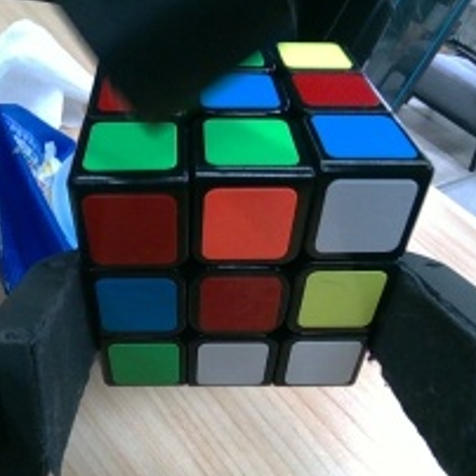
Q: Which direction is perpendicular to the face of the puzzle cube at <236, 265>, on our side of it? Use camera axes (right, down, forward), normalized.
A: [0.11, 0.55, -0.83]
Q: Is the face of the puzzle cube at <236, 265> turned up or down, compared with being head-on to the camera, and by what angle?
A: Down by 37 degrees.
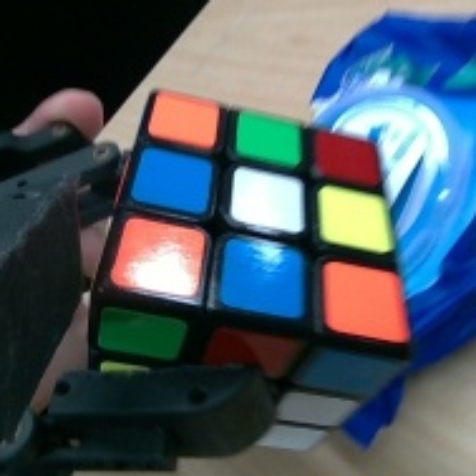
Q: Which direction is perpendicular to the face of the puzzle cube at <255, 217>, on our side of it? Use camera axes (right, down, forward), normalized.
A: [0.21, -0.58, -0.79]
